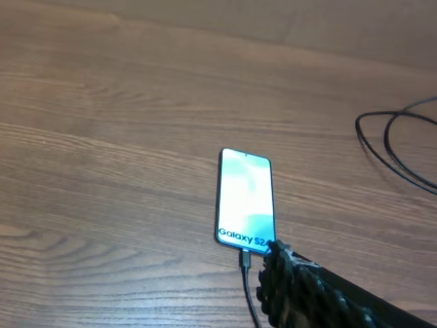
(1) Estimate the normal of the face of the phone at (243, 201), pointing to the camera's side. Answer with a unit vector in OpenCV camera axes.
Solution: (0.32, -0.59, -0.74)
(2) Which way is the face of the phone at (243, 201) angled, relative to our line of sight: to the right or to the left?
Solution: right
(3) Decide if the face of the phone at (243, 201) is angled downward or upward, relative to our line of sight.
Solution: up
